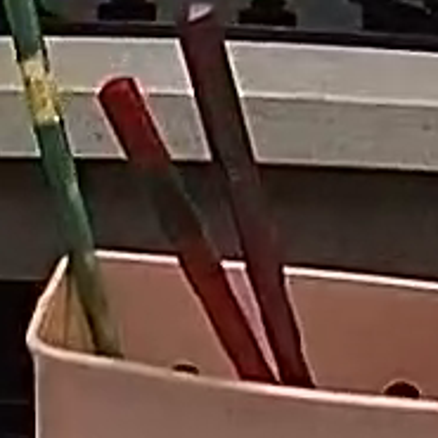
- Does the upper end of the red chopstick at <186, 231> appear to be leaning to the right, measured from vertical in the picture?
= no
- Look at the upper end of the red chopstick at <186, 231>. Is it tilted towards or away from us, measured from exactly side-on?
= towards us
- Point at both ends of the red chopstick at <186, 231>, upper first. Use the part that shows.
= <112, 76> and <260, 386>
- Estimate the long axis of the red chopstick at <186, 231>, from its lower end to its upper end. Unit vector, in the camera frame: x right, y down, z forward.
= [-0.38, -0.81, -0.45]
